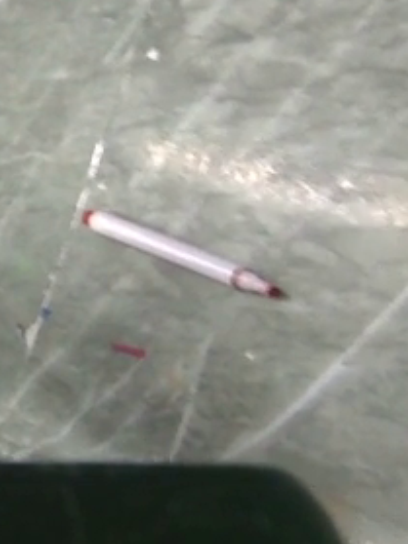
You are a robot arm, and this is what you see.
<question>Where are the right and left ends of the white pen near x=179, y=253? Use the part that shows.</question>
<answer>x=285, y=295 and x=83, y=215</answer>
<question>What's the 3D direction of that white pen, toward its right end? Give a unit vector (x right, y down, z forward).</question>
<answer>[0.82, 0.36, -0.45]</answer>
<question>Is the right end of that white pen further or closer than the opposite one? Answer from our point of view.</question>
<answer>closer</answer>
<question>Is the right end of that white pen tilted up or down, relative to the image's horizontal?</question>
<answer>down</answer>
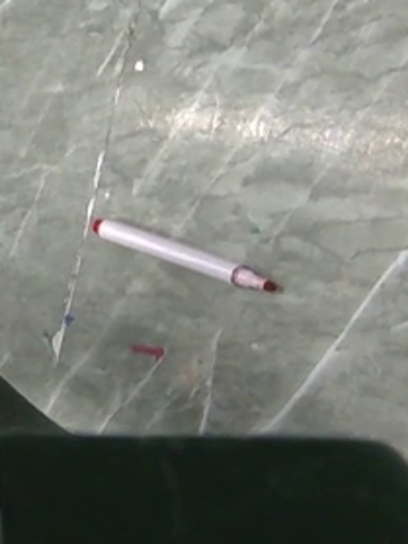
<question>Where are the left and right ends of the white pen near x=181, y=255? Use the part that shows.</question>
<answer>x=92, y=223 and x=278, y=289</answer>
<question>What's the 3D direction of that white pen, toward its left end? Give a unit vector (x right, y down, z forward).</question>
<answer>[-0.84, -0.31, 0.45]</answer>
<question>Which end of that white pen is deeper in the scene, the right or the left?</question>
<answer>left</answer>
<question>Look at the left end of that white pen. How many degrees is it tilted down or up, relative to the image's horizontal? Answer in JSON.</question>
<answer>{"direction": "up", "degrees": 20}</answer>
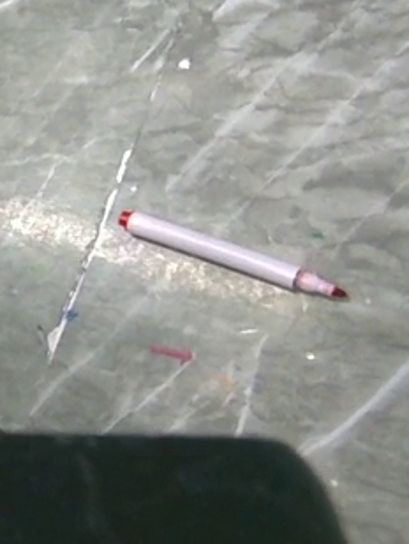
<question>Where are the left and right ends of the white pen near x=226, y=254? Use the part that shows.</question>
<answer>x=120, y=218 and x=347, y=296</answer>
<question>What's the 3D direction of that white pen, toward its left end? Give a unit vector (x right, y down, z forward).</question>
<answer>[-0.90, -0.35, 0.24]</answer>
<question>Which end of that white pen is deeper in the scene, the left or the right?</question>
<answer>left</answer>
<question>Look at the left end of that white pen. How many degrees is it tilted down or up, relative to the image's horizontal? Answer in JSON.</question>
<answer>{"direction": "up", "degrees": 19}</answer>
